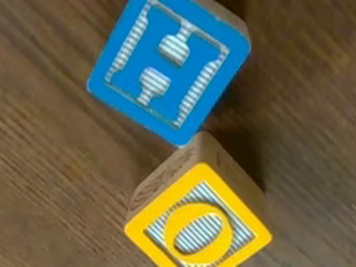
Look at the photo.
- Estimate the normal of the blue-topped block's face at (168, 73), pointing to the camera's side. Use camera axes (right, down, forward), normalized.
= [-0.05, 0.28, -0.96]
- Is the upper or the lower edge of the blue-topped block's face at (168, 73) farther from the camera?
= Lower.
